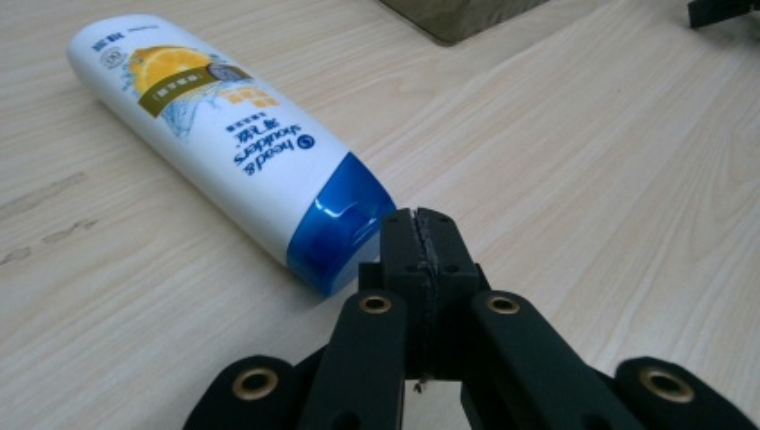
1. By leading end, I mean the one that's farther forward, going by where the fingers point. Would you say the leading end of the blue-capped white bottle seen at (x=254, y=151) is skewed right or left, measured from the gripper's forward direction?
Left.
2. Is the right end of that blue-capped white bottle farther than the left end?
No.
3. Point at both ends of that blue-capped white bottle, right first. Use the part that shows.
(x=372, y=254) and (x=98, y=15)
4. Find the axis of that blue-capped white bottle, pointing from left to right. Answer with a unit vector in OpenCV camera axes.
[0.74, 0.61, -0.28]
